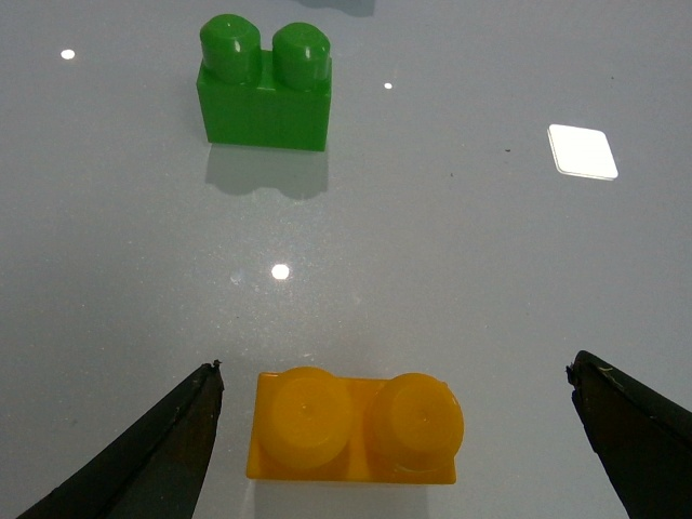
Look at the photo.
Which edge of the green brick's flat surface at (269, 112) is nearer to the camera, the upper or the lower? Upper.
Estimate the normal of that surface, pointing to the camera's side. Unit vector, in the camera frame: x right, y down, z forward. [-0.01, 0.87, -0.49]
